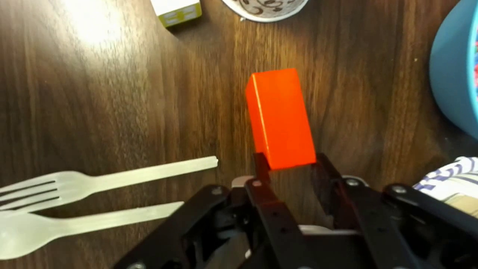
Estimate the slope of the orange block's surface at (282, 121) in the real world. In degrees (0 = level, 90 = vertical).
18 degrees.
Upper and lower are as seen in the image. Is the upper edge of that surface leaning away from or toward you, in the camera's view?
Away.
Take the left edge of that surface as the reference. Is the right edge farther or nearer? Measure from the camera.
Farther.
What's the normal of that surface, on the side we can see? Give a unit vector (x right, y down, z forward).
[0.14, -0.17, -0.98]
